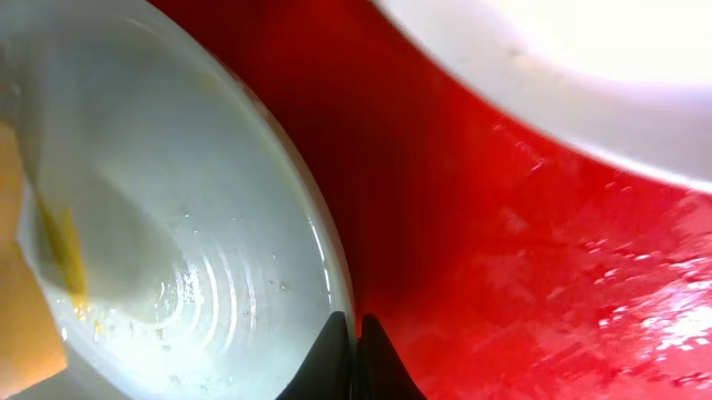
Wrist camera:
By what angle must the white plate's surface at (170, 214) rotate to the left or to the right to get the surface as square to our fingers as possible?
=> turn it to the right by 17°
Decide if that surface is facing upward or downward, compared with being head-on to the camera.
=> downward
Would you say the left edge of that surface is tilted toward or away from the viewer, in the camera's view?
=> away from the viewer
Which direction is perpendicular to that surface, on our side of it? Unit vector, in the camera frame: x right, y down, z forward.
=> (-0.29, 0.26, -0.92)
